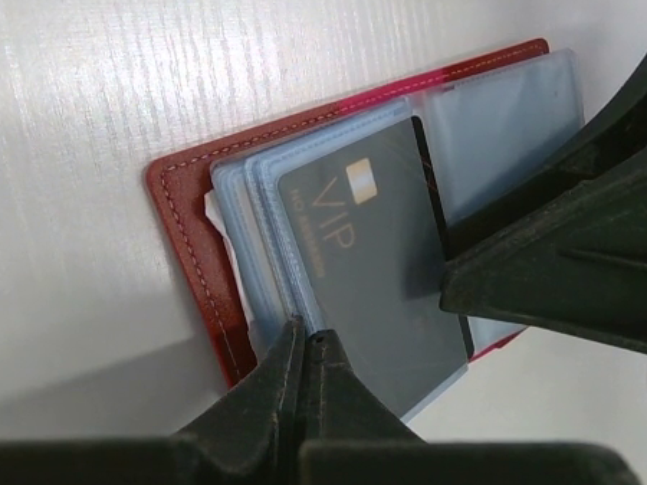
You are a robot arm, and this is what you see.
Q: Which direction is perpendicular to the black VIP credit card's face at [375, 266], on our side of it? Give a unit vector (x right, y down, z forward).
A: [0.57, 0.06, -0.82]
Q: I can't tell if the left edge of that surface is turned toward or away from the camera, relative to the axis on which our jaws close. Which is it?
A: toward
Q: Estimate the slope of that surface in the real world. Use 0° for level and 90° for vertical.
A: 2°
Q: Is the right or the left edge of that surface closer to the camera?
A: left
